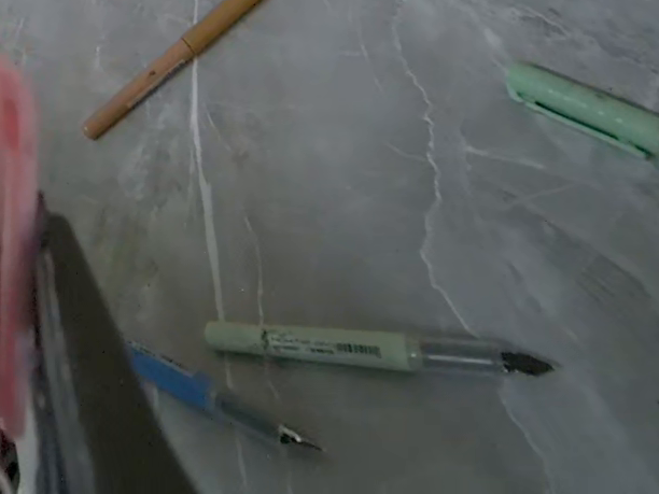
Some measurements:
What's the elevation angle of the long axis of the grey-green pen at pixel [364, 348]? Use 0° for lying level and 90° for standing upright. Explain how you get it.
Ends: right [552, 362]; left [205, 337]
Axis, left to right (right, down, forward): [0.97, -0.10, -0.24]
Up: [-0.22, -0.45, -0.87]
Result: 2°

